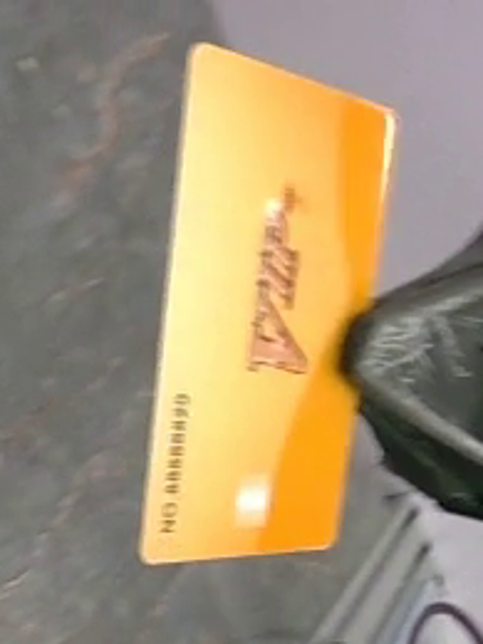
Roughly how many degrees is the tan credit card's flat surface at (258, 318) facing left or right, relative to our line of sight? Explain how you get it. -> Normal (right, down, forward): x=0.67, y=0.02, z=-0.74
Result: Right by 43 degrees
